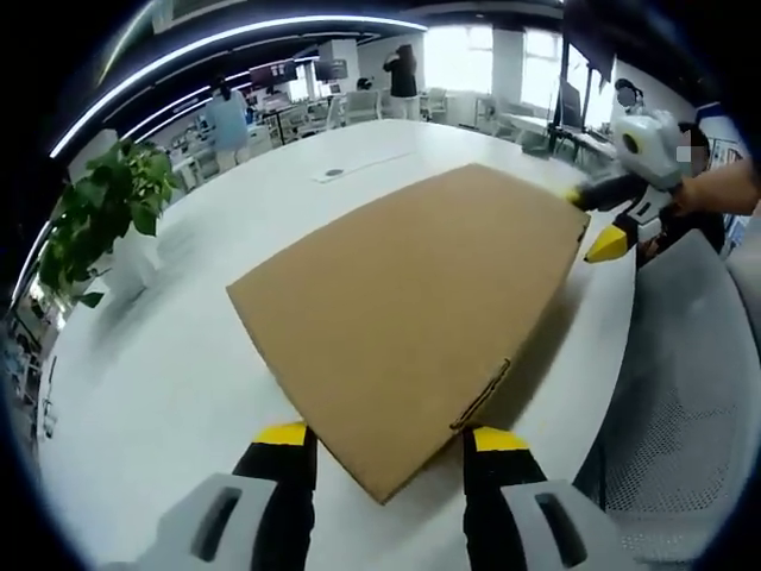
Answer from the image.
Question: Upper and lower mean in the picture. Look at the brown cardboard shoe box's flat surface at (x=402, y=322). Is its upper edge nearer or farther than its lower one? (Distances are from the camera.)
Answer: farther

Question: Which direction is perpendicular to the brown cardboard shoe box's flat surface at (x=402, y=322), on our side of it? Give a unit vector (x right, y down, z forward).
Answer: x=-0.05, y=-0.67, z=-0.74

